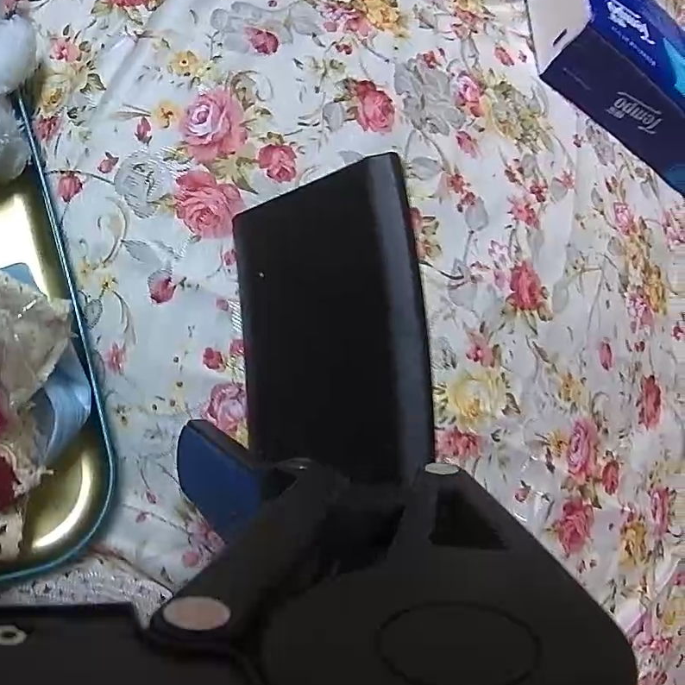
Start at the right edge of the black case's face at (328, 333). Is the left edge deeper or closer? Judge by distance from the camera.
deeper
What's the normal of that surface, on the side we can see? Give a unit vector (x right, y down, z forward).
x=-0.63, y=0.07, z=-0.77
